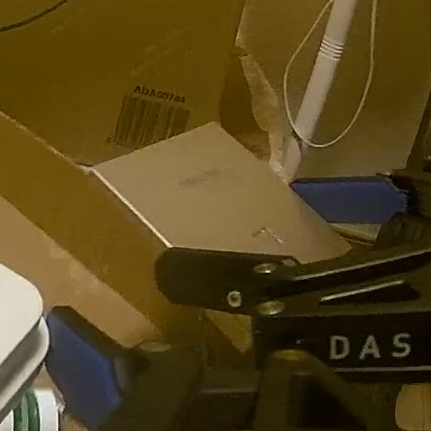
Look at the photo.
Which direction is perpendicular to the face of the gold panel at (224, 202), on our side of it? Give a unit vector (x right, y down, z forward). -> [0.46, -0.68, -0.57]
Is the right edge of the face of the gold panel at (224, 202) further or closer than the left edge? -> further
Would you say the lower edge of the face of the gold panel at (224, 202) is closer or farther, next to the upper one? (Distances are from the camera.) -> closer
